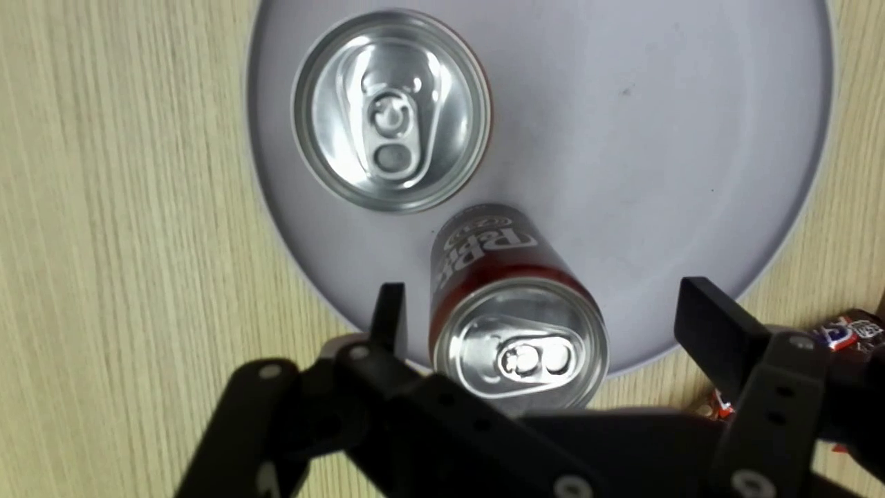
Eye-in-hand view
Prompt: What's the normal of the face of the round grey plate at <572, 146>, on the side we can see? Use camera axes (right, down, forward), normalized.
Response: x=0.04, y=0.24, z=-0.97

